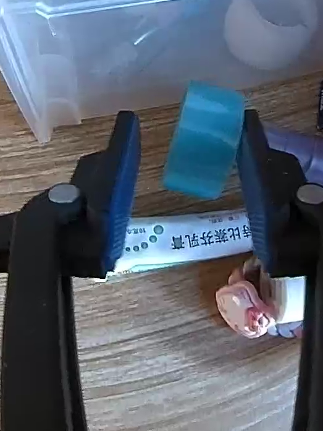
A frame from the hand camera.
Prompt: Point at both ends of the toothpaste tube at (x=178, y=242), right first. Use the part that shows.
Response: (x=249, y=225) and (x=106, y=253)

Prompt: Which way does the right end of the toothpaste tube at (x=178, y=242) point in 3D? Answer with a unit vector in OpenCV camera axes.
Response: [0.98, -0.19, 0.04]

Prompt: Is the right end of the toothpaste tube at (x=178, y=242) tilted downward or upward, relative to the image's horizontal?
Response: Upward

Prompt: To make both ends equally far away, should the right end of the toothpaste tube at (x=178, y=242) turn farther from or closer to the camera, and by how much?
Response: Turn it 4° closer to the camera

